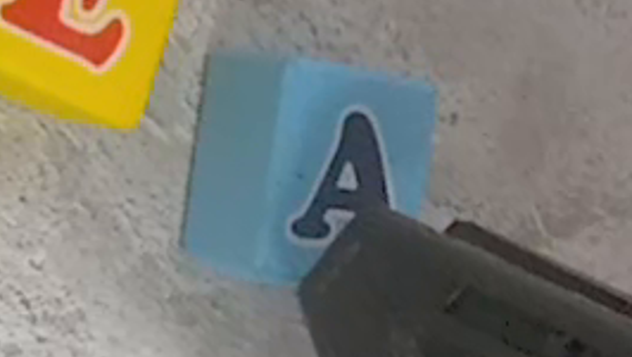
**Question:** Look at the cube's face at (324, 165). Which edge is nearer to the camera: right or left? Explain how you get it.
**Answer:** Normal (right, down, forward): [0.57, 0.11, -0.81]
Result: The left edge.

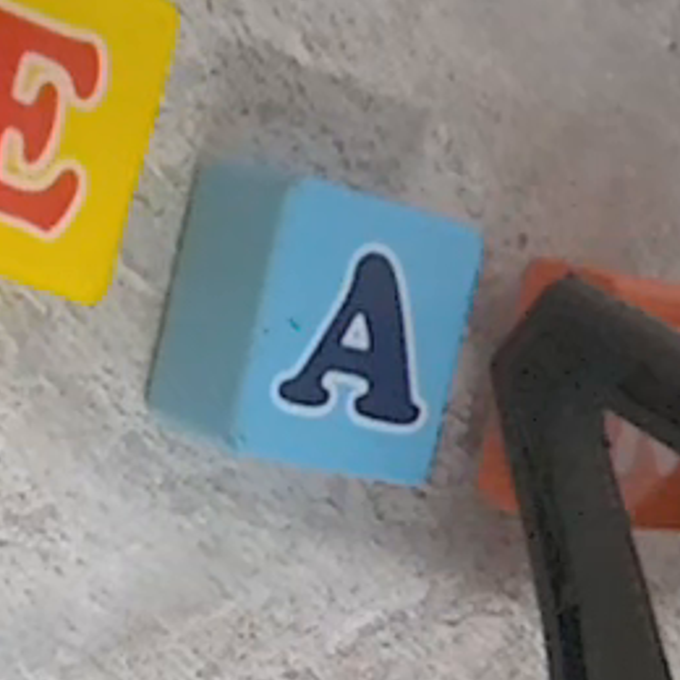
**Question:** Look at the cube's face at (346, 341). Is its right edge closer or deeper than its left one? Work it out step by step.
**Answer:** Normal (right, down, forward): [0.55, 0.22, -0.81]
Result: Deeper.

